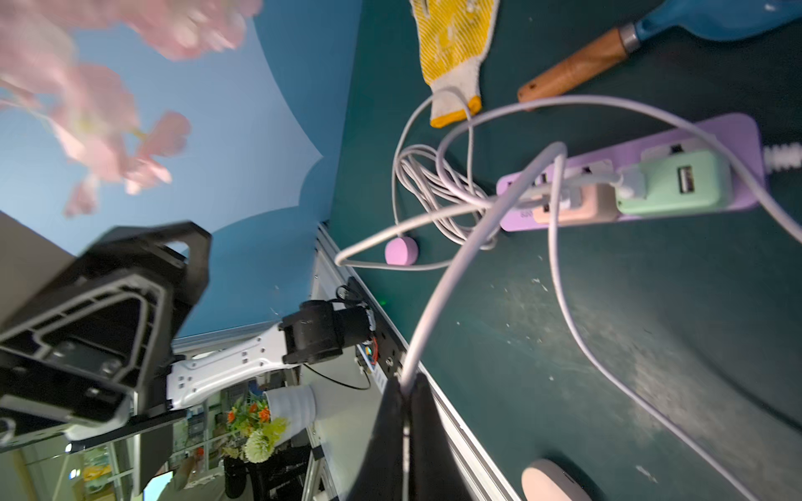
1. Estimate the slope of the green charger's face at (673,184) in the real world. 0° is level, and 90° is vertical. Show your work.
Normal (right, down, forward): (-0.76, 0.09, -0.64)
Up: (-0.80, 0.06, -0.59)
Result: 4°.
